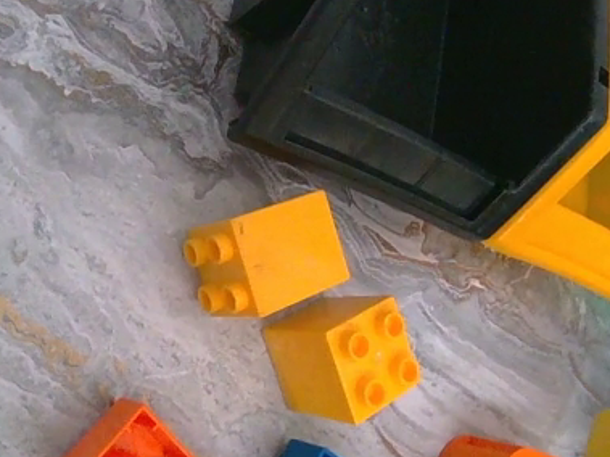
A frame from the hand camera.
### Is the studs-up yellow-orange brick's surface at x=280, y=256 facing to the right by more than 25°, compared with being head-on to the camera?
yes

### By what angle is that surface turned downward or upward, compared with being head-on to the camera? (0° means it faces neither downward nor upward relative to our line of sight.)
upward by 5°

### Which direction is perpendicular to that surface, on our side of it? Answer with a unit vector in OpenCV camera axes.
x=0.59, y=-0.11, z=-0.80

